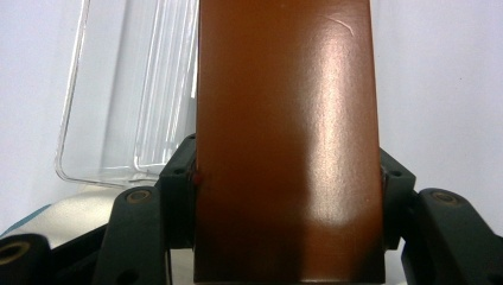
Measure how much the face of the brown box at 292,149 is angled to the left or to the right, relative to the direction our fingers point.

3° left

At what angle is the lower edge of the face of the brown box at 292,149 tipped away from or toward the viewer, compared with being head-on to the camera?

3° toward

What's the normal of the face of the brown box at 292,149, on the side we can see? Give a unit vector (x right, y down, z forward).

(-0.05, -0.08, -1.00)

